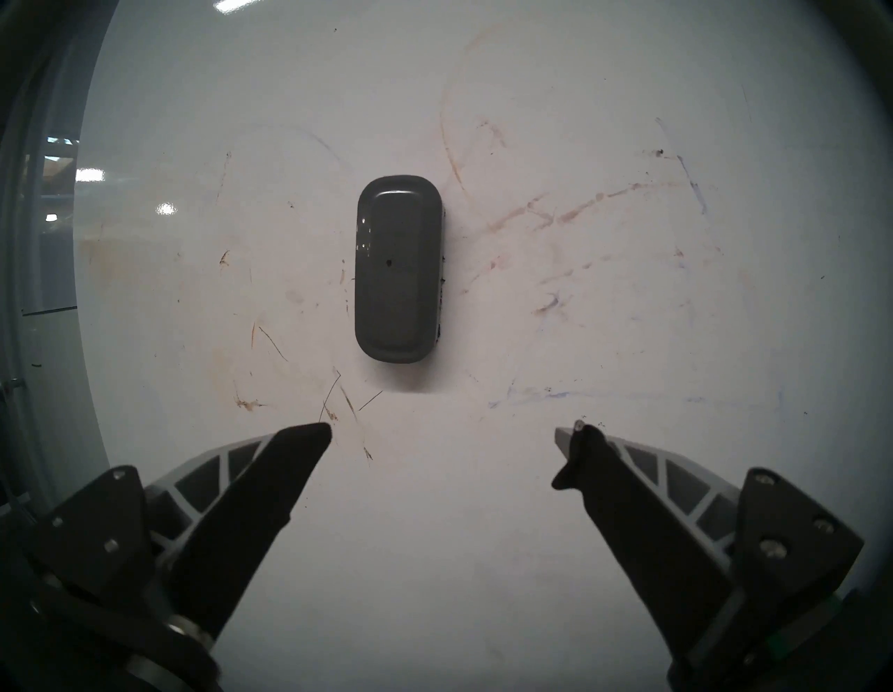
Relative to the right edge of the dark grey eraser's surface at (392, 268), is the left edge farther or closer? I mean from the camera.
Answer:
farther
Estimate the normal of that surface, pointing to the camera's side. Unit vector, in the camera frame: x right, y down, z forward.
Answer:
[-0.20, 0.19, -0.96]
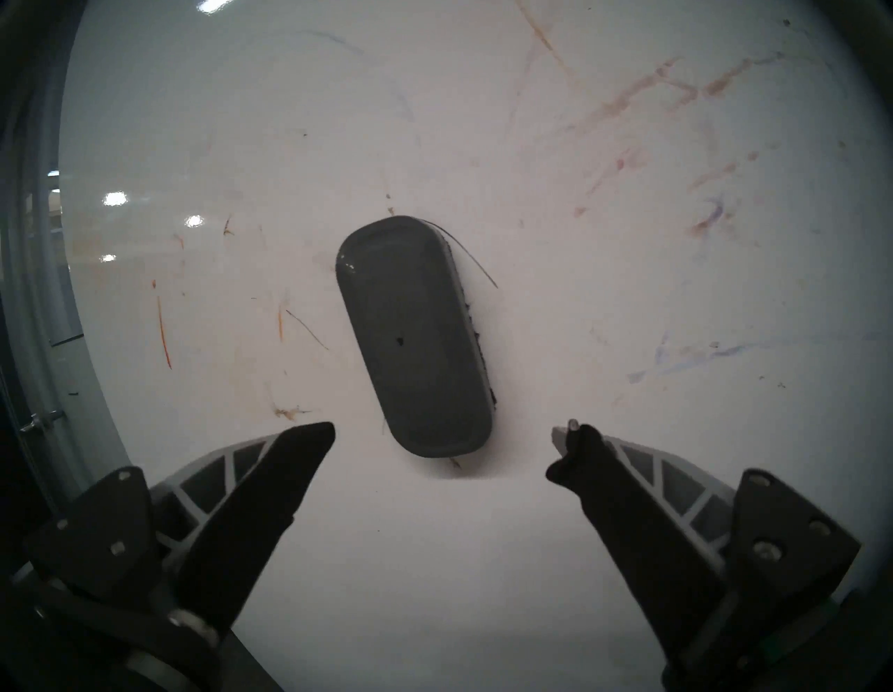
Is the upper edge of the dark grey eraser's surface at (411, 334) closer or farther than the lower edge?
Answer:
closer
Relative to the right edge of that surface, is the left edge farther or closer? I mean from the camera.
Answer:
farther
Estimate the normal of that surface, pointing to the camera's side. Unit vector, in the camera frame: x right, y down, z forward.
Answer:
[-0.25, 0.27, -0.93]
